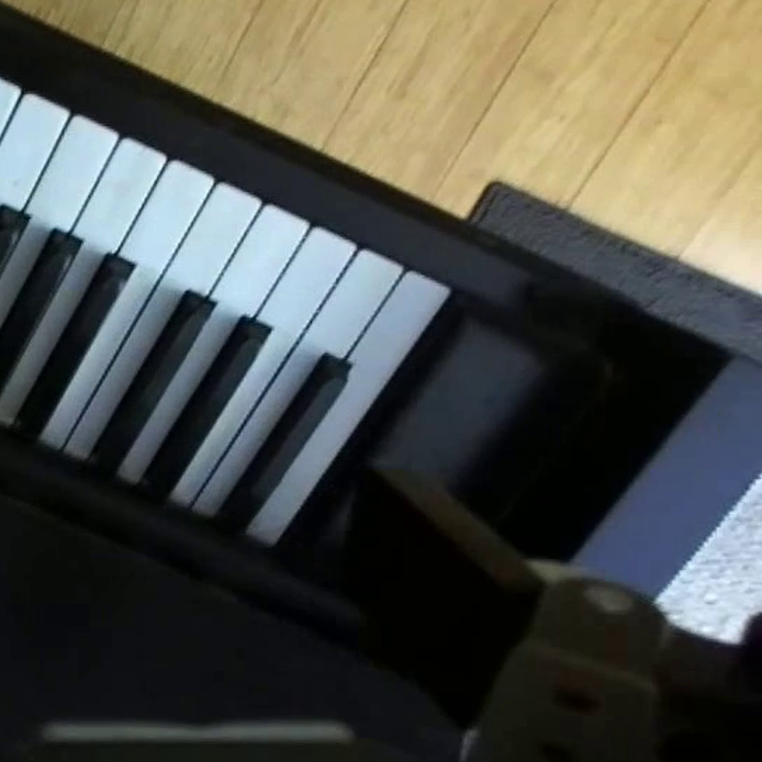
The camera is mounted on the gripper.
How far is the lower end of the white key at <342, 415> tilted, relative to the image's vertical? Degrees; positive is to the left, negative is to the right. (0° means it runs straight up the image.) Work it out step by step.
Ends: lower <259, 542>; upper <430, 280>
Result: 33
